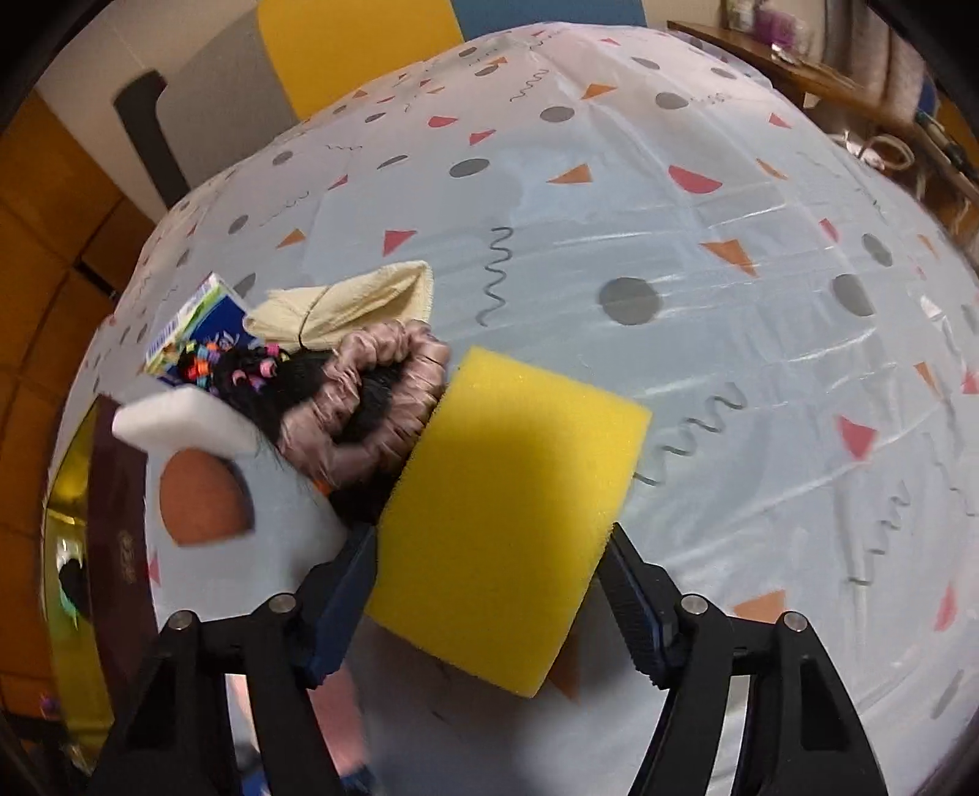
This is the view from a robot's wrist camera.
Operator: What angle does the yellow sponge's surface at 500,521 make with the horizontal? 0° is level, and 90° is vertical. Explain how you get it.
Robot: Normal (right, down, forward): [-0.14, -0.40, -0.90]
Up: [-0.21, -0.43, -0.88]
Result: 4°
